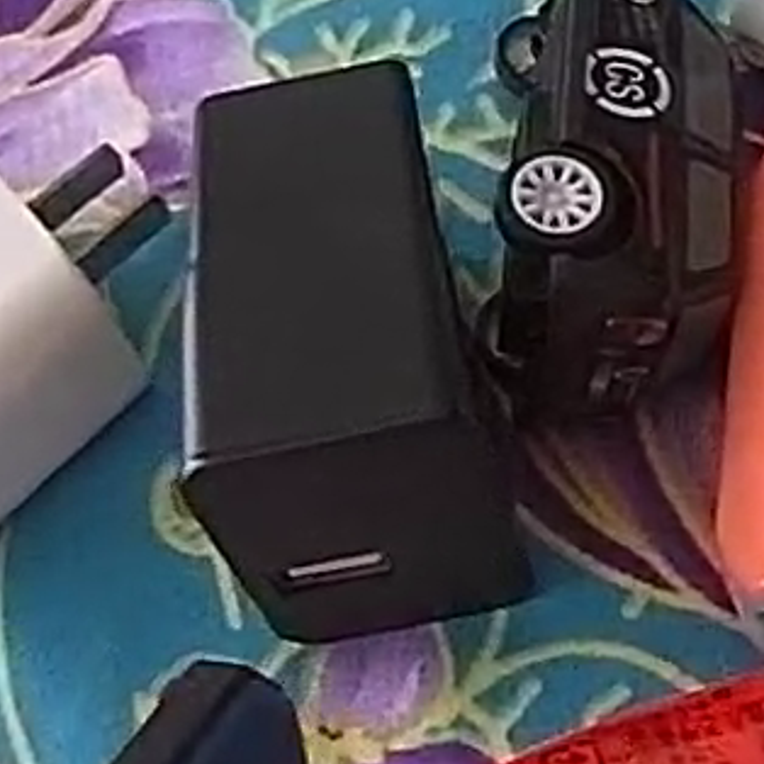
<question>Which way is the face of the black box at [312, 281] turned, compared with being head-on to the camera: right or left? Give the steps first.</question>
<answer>Normal (right, down, forward): [-0.21, -0.57, -0.80]
Result: left</answer>
